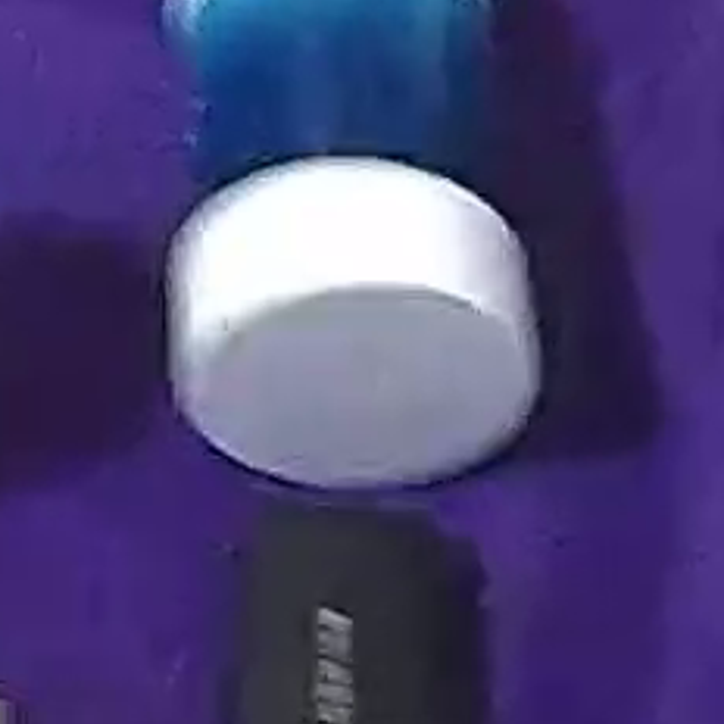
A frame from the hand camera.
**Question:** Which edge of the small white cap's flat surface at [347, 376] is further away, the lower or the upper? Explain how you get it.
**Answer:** Normal (right, down, forward): x=0.03, y=0.75, z=-0.66
Result: Lower

